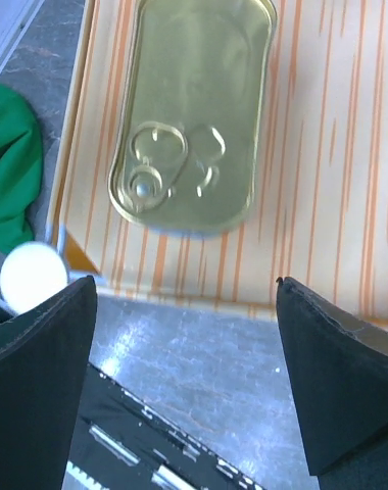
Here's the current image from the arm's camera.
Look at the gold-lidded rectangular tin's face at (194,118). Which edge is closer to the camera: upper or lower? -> the lower edge
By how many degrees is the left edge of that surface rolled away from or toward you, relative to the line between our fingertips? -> 0°
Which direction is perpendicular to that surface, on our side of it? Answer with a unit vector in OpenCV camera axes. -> x=0.02, y=-0.12, z=-0.99
